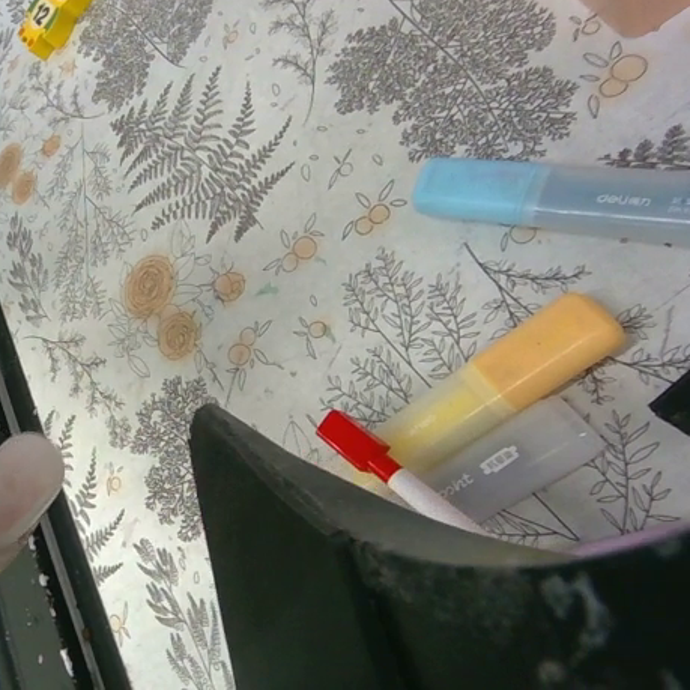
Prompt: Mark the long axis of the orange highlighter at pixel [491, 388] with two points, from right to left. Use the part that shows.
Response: [604, 309] and [393, 458]

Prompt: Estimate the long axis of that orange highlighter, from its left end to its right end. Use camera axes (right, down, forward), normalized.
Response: x=0.73, y=-0.66, z=-0.20

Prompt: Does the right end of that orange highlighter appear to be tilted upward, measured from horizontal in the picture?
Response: Yep.

